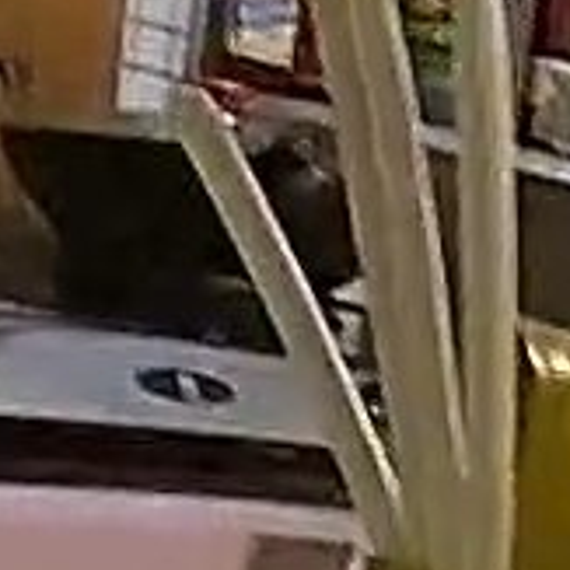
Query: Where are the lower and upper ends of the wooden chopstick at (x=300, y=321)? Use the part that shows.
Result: (x=405, y=556) and (x=184, y=92)
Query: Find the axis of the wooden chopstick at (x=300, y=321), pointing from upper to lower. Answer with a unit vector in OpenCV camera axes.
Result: (0.38, 0.92, -0.08)
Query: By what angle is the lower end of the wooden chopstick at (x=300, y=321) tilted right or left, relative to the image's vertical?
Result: right by 26°
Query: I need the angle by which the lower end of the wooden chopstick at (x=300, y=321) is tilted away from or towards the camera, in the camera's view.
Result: towards by 4°
